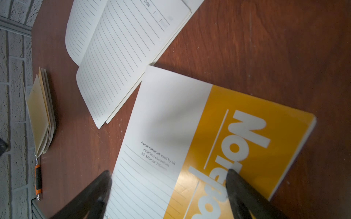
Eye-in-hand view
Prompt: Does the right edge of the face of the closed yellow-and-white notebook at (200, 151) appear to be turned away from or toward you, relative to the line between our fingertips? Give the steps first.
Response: Normal (right, down, forward): (-0.51, 0.02, -0.86)
Line between the fingertips: (1.00, 0.01, 0.03)
Result: Toward

